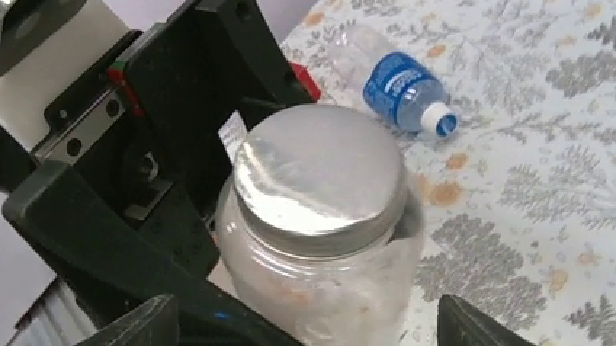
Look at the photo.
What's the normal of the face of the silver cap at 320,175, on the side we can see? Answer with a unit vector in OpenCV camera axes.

[-0.04, -0.60, -0.80]

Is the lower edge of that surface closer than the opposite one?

yes

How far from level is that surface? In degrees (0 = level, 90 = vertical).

29°

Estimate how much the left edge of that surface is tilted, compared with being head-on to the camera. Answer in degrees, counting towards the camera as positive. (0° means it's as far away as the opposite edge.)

-2

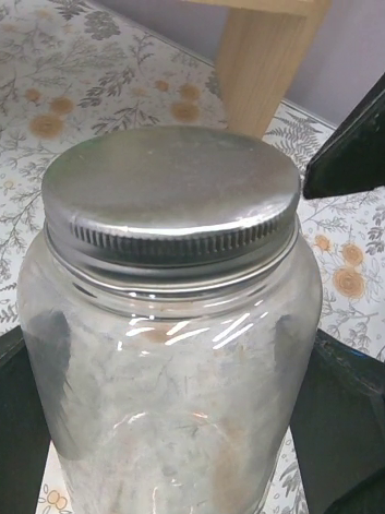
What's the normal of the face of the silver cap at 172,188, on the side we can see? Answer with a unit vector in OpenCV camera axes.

[0.03, -0.82, -0.58]

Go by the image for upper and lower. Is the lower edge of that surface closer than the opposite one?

yes

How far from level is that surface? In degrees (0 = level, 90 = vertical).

28°

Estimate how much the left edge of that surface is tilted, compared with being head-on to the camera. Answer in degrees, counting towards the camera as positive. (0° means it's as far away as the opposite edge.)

0

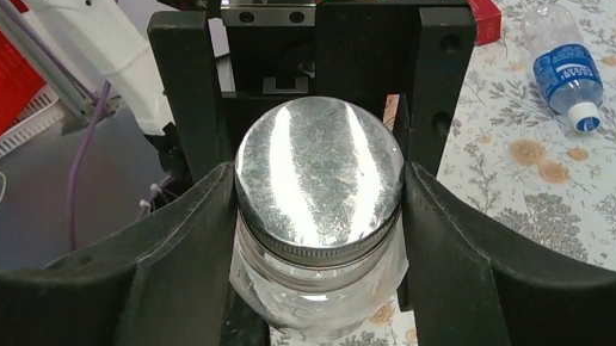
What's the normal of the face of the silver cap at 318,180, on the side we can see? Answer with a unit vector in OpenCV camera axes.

[-0.01, -0.52, -0.86]

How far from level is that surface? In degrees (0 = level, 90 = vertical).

18°

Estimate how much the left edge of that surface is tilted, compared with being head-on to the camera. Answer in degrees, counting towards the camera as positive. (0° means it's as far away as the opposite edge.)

0

